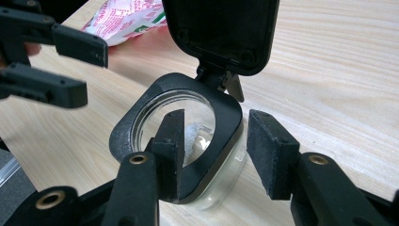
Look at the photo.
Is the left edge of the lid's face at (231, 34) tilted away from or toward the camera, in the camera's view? Away from the camera
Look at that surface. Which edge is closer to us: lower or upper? The upper edge
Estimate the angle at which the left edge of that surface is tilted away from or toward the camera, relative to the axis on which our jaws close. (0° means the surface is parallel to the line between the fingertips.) Away from the camera by 41 degrees
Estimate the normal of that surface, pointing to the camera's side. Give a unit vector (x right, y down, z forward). [-0.66, 0.62, -0.42]
